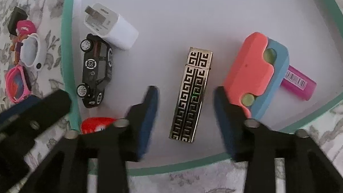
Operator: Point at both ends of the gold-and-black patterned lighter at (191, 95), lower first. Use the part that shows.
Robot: (179, 141) and (201, 49)
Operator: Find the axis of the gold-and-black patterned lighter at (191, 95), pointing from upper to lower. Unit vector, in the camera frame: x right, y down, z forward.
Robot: (-0.22, 0.97, 0.13)
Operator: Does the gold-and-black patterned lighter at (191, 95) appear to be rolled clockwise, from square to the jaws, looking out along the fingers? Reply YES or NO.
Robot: YES
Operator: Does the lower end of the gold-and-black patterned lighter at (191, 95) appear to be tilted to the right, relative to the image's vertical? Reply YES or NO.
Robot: NO
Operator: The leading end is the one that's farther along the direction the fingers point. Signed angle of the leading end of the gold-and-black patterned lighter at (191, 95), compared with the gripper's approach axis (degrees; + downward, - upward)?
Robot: -65
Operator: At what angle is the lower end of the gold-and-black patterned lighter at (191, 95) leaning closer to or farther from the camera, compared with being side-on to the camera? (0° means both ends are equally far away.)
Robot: 6° farther from the camera.
